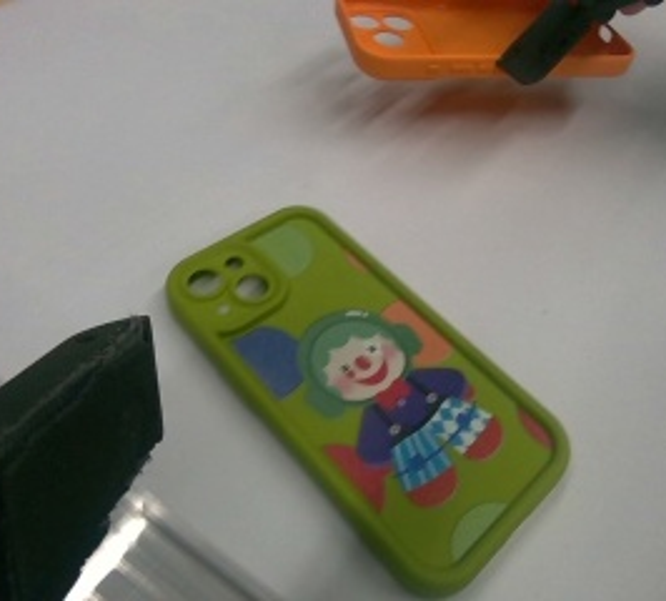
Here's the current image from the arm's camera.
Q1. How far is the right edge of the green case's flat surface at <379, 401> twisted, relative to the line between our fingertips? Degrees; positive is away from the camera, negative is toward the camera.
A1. 7

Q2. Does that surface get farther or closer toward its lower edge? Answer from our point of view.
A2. Closer.

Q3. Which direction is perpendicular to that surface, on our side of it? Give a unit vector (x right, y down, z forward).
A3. [0.07, -0.61, -0.79]

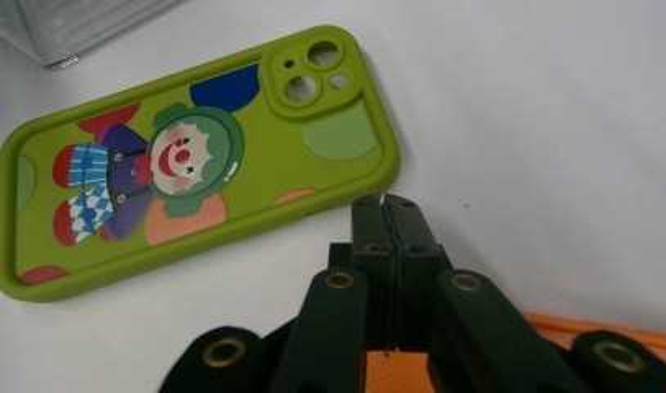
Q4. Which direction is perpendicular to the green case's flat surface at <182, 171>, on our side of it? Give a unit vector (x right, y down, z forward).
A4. [-0.14, -0.32, -0.94]

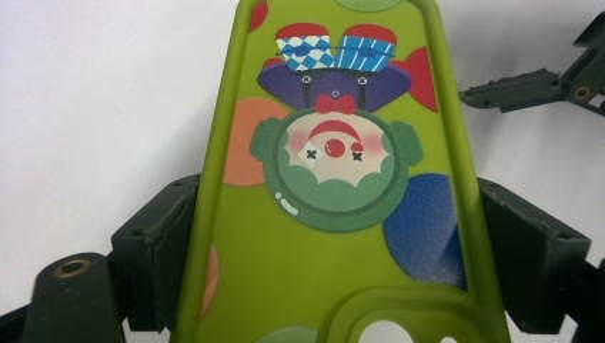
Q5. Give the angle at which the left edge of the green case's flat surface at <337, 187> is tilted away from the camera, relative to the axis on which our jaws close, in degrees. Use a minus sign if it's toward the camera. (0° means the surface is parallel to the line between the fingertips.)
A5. 0

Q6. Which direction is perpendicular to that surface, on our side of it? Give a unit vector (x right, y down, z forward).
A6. [0.00, -0.42, -0.91]

